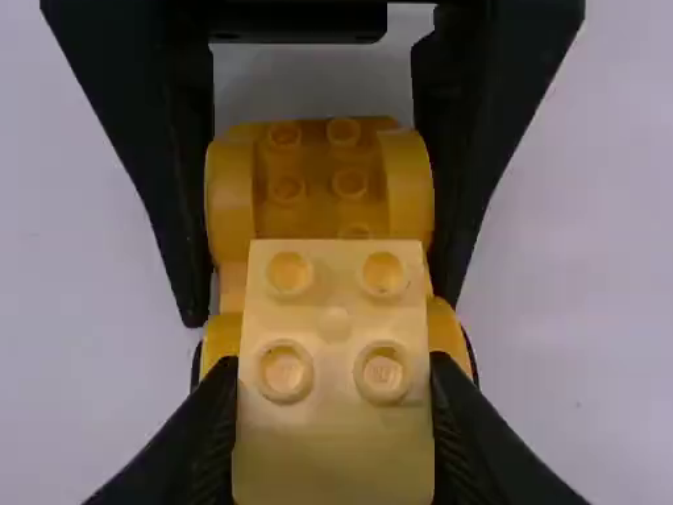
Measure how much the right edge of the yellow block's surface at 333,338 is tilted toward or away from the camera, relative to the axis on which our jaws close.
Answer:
away from the camera by 2°
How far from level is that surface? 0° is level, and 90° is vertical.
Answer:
4°
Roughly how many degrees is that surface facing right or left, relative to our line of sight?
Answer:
right by 1°
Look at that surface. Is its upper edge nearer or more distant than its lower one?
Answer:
more distant
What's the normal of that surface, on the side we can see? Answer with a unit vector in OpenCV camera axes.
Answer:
x=0.02, y=-0.35, z=-0.94
